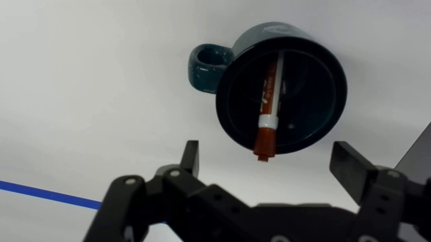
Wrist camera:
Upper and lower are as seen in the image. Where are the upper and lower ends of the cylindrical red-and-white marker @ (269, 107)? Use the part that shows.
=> (277, 51) and (262, 161)
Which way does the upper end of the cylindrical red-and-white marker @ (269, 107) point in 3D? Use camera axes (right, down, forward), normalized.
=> [0.17, -0.96, 0.23]
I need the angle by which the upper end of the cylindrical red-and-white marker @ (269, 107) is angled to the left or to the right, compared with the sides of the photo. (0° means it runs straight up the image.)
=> 7° right
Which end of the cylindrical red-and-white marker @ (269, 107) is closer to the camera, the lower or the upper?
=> lower
